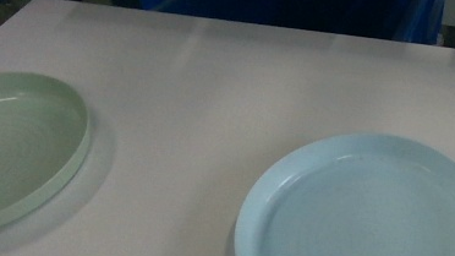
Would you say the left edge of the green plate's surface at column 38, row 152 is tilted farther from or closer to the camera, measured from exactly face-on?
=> farther
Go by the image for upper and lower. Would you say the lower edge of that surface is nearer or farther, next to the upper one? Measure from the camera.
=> nearer
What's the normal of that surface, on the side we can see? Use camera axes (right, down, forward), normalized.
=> (-0.27, -0.71, -0.65)
